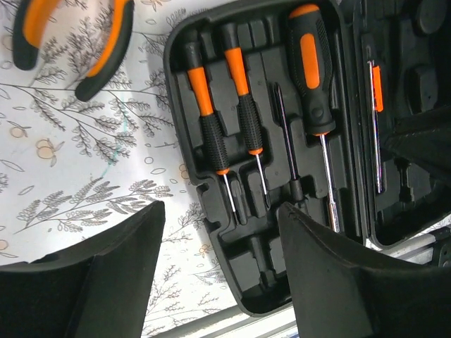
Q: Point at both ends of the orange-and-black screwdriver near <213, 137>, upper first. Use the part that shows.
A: <187, 42> and <237, 223>
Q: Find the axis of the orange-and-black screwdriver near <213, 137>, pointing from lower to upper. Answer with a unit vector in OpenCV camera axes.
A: [-0.24, -0.91, -0.34]
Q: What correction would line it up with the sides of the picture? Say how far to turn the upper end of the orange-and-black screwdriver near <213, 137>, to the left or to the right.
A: turn it right by 15 degrees
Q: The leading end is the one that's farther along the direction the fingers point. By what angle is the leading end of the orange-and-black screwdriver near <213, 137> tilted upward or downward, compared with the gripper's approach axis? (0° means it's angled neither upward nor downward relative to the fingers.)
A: up by 61 degrees
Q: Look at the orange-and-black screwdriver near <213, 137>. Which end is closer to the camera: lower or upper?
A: upper
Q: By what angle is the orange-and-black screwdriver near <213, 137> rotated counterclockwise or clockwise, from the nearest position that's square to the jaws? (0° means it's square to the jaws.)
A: CCW by 16 degrees
